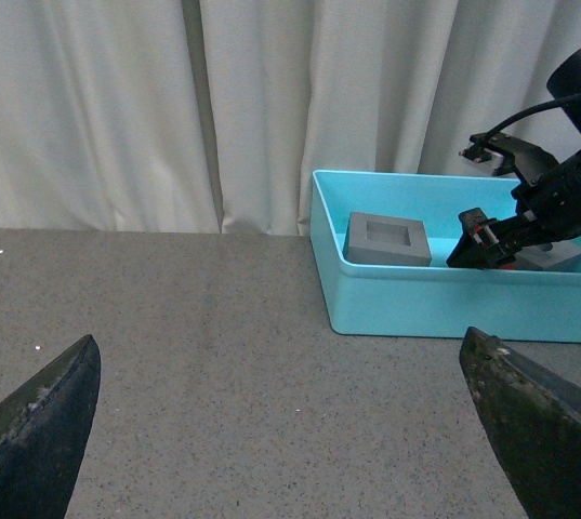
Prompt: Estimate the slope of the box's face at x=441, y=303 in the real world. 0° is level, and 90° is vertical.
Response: 85 deg

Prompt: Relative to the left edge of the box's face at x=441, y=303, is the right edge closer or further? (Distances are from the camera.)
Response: Further

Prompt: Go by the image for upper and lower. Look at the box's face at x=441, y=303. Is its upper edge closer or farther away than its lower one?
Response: Closer

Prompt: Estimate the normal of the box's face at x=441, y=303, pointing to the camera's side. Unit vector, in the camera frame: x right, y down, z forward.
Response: x=0.08, y=0.62, z=-0.78

